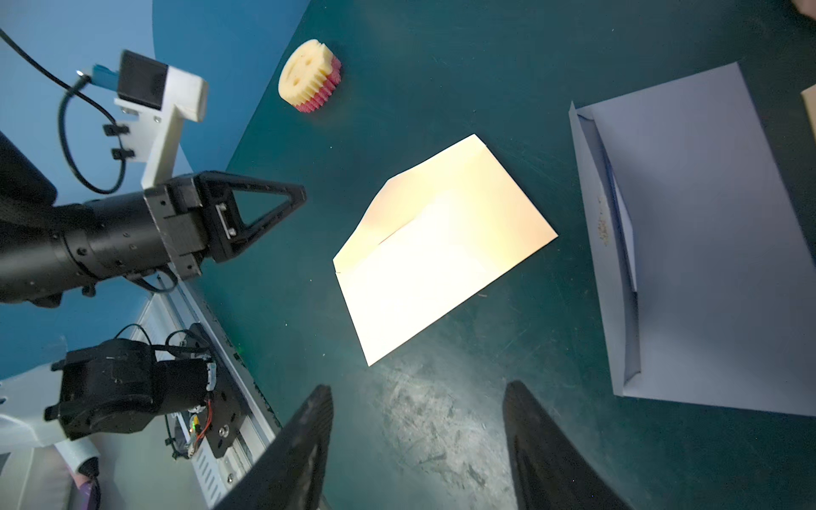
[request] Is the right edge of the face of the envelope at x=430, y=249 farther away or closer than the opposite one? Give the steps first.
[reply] Normal (right, down, forward): [-0.49, -0.22, -0.84]
Result: Closer
